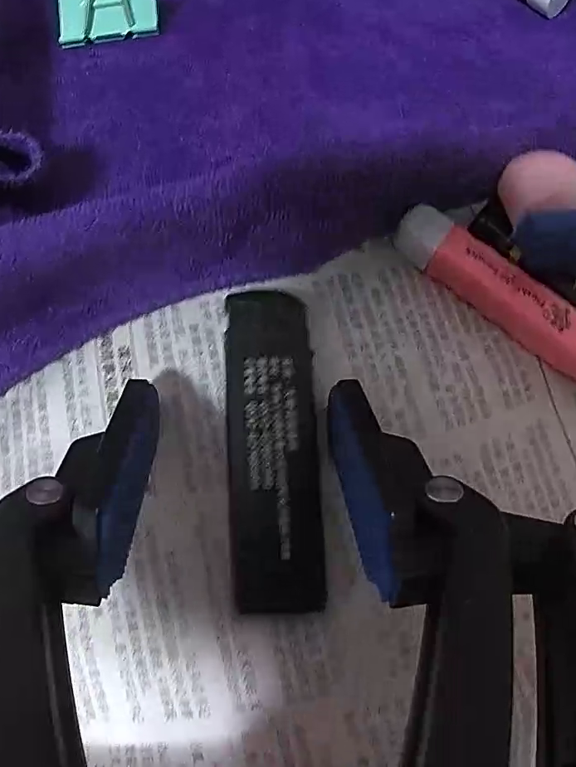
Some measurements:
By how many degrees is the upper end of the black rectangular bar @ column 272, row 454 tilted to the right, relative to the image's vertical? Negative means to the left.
-3
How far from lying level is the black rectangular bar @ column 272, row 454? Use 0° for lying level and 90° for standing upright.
2 deg
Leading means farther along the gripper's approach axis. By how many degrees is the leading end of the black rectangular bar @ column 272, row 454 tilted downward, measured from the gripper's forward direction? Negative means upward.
-45
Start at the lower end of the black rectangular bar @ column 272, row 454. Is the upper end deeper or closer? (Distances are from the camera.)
deeper
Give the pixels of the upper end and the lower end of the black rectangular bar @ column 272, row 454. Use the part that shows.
column 263, row 290 and column 280, row 616
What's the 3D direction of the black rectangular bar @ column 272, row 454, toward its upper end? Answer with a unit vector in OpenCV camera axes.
[-0.07, -0.96, 0.28]
